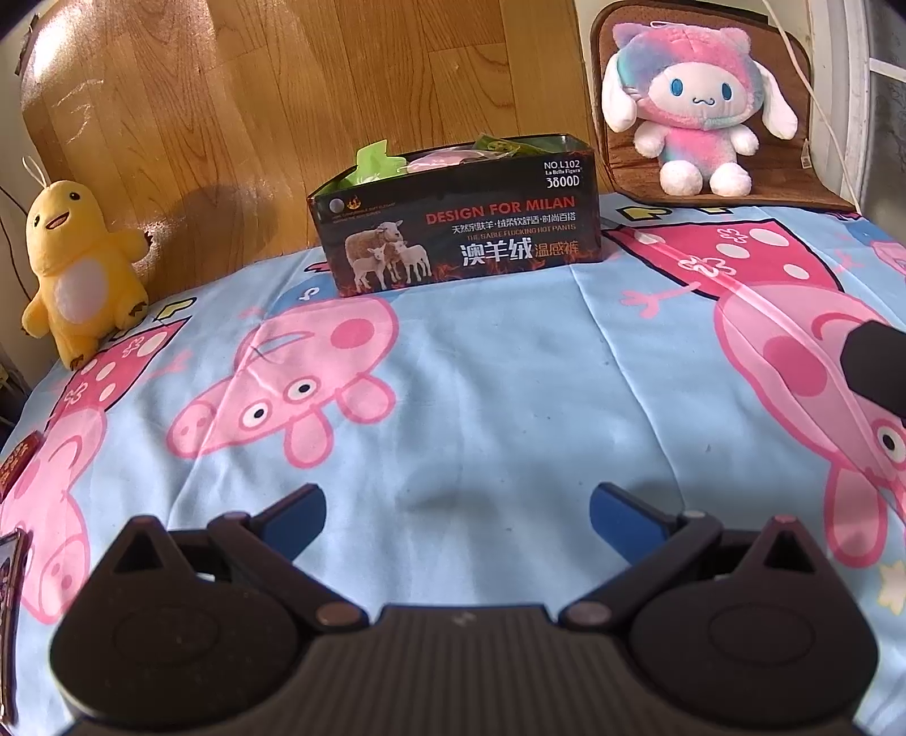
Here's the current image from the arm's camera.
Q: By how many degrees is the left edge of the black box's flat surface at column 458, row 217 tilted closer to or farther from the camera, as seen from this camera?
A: farther by 3°
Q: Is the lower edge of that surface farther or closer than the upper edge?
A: farther
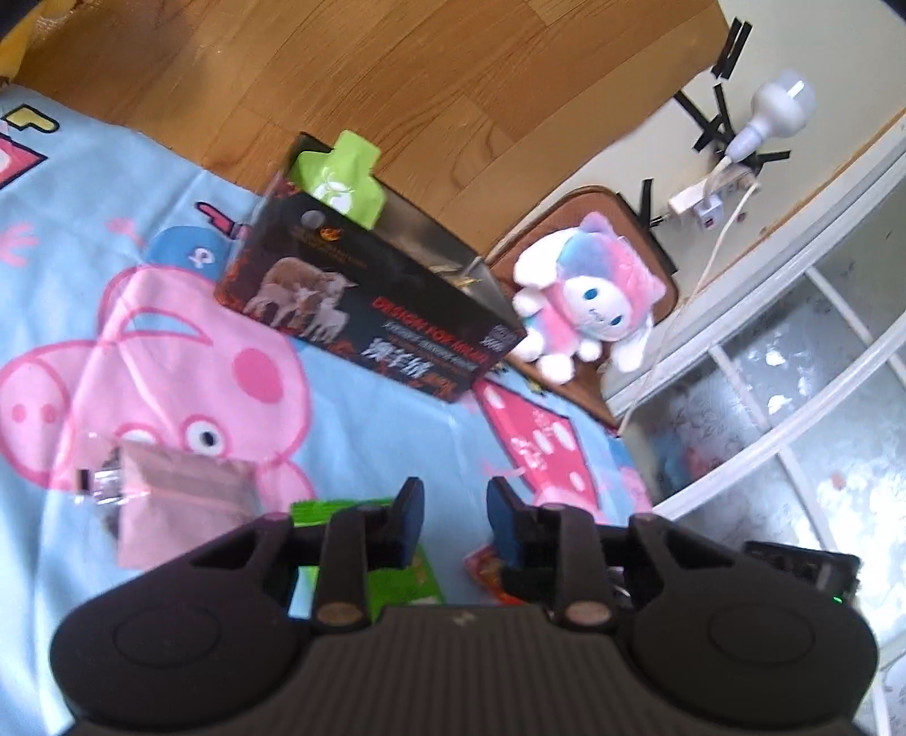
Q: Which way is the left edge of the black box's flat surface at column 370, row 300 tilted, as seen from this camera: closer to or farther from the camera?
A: closer
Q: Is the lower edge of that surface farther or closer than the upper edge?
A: farther
